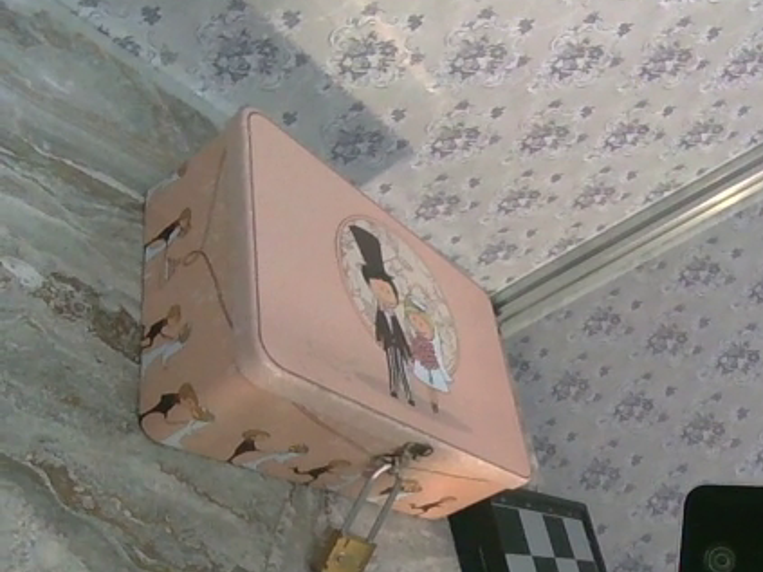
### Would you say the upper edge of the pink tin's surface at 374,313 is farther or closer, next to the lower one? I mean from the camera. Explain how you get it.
Normal (right, down, forward): (0.75, -0.47, -0.46)
Result: farther

